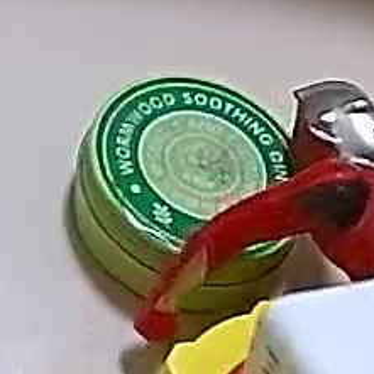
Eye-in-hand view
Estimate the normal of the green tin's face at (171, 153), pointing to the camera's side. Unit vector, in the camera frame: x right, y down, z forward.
[0.27, -0.58, -0.77]
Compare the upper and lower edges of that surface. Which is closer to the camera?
The lower edge.
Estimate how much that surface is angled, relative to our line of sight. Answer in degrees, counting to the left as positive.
-19
